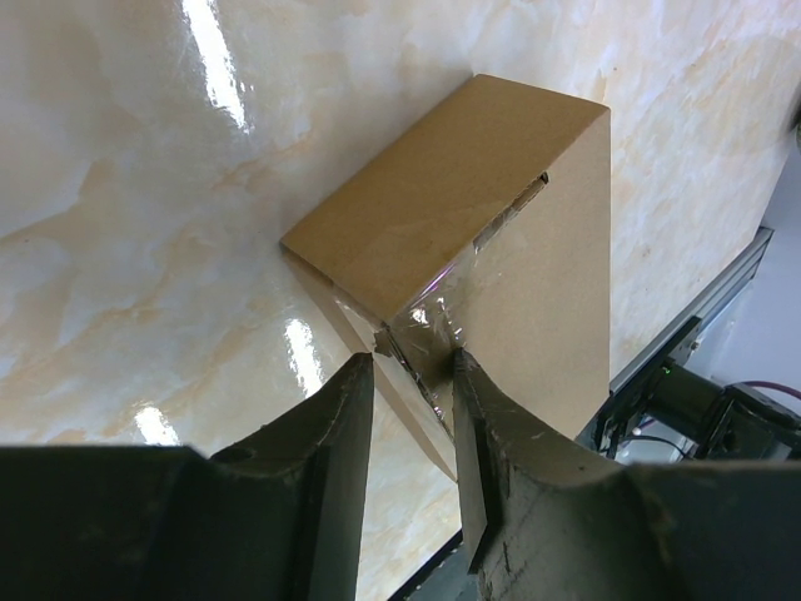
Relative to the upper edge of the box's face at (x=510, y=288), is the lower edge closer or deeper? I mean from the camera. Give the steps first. Normal (right, down, forward): x=0.63, y=0.43, z=-0.65
Result: deeper
